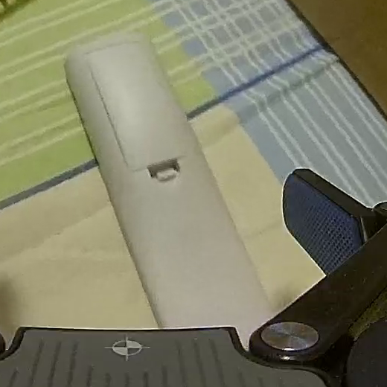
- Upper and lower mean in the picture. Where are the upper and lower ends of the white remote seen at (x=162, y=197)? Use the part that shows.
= (x=92, y=41) and (x=234, y=350)
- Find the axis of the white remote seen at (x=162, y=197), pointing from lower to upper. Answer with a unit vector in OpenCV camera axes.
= x=-0.42, y=-0.89, z=0.17
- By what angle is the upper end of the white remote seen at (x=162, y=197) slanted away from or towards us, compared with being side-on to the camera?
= Away from us by 12°
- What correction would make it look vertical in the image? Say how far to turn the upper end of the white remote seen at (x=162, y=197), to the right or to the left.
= Turn it to the right by 25°
